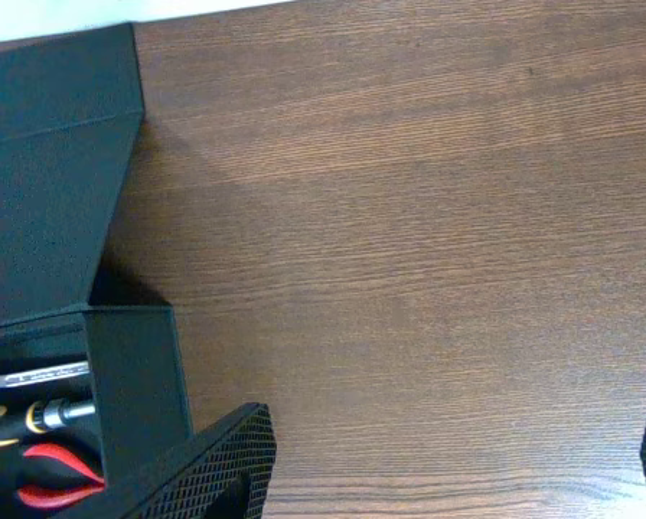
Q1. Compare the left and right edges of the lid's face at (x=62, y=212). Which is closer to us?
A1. the right edge

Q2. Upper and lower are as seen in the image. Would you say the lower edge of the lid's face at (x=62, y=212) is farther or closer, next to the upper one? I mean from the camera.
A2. closer

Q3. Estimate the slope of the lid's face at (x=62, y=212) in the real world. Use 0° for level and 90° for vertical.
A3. 27°

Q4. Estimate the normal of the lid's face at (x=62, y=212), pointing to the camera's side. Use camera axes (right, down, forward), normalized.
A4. x=-0.37, y=-0.50, z=-0.78

